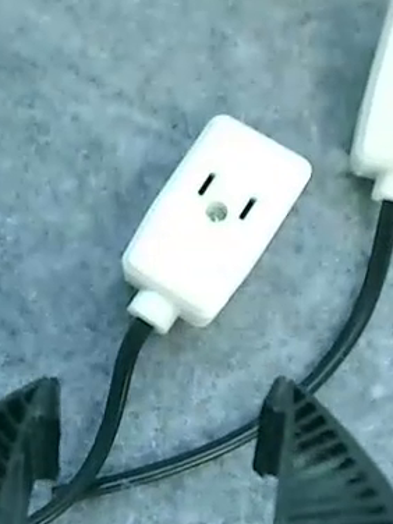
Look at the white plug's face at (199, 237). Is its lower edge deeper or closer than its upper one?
closer
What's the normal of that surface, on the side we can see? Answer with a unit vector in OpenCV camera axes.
(0.11, -0.27, -0.96)
